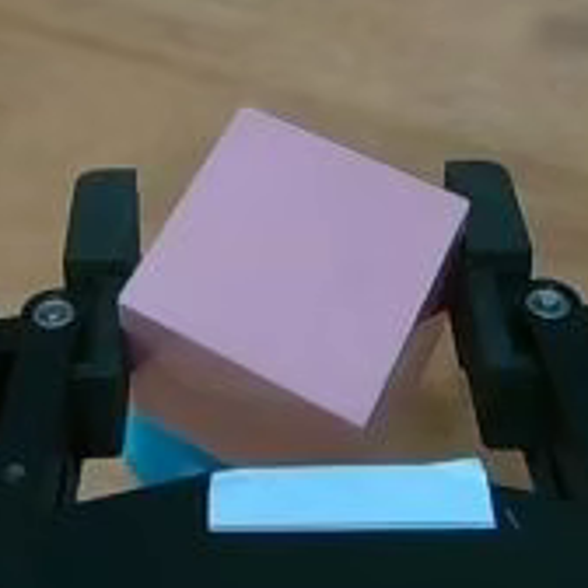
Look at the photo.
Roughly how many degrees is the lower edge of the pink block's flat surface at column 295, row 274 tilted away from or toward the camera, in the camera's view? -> toward the camera by 26 degrees
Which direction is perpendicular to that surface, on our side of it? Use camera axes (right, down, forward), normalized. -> (0.05, -0.42, -0.90)
